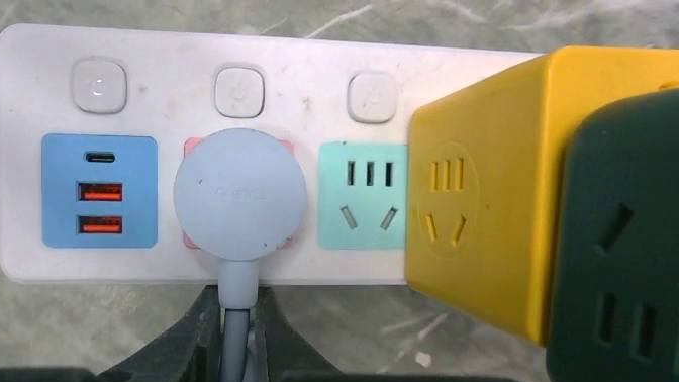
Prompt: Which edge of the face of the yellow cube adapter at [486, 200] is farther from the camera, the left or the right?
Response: the left edge

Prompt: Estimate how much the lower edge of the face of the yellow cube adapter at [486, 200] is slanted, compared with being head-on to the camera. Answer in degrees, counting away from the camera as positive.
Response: 0

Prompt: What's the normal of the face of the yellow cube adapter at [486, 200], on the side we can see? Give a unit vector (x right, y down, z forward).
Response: x=-0.95, y=0.00, z=-0.31

